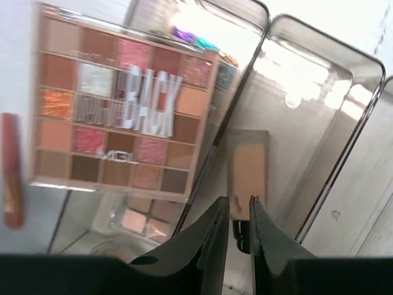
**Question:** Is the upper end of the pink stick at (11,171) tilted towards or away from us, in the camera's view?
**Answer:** towards

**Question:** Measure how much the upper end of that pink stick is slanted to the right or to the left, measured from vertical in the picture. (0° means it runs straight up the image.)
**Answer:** left by 2°

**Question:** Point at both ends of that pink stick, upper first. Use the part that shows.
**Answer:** (9,113) and (14,229)

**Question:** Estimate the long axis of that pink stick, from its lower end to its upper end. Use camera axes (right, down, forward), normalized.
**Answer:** x=0.15, y=-0.95, z=-0.26

